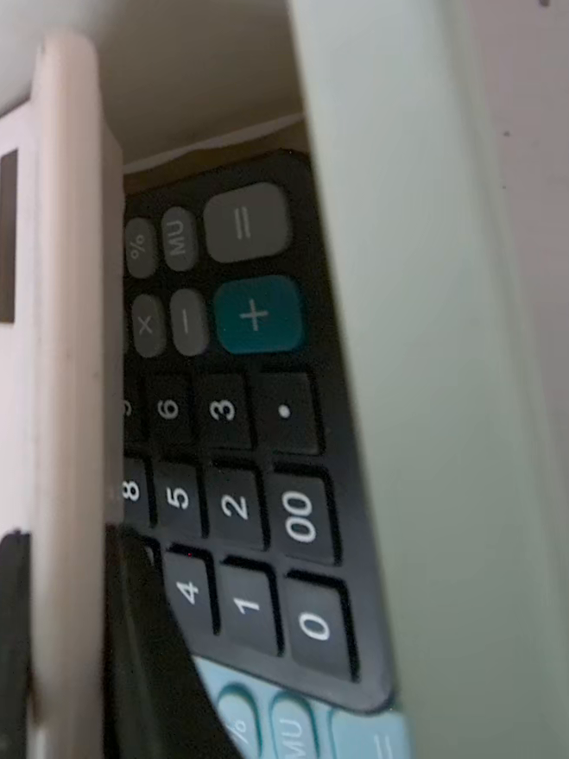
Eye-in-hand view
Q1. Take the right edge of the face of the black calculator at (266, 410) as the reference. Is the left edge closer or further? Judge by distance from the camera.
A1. Further.

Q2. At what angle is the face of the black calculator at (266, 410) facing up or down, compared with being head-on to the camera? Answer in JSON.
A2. {"direction": "down", "degrees": 10}

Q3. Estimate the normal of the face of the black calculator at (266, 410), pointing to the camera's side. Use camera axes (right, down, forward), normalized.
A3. (-0.39, 0.13, -0.91)

